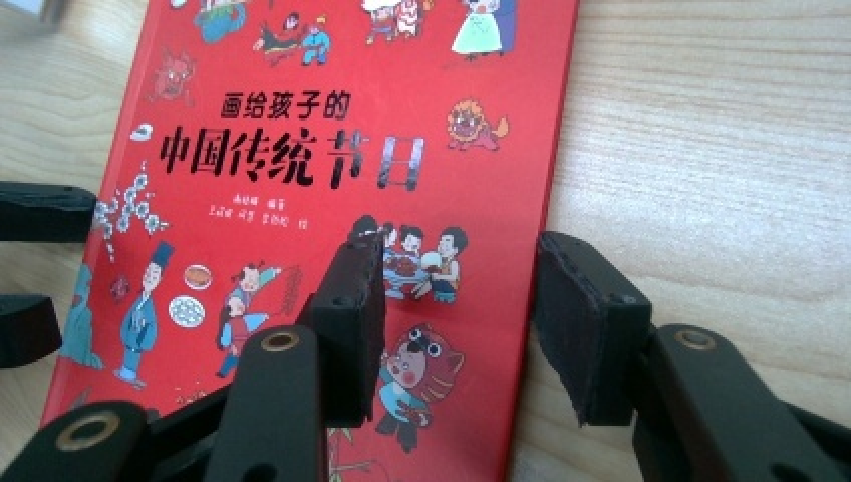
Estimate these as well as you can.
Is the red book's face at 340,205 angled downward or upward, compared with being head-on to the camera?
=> Up.
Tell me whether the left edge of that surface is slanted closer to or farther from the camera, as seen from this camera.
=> Farther.
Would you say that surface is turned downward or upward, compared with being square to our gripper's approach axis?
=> Up.
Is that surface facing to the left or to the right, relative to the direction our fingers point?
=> Left.
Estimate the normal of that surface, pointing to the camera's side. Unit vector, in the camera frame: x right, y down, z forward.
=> (-0.36, -0.15, -0.92)
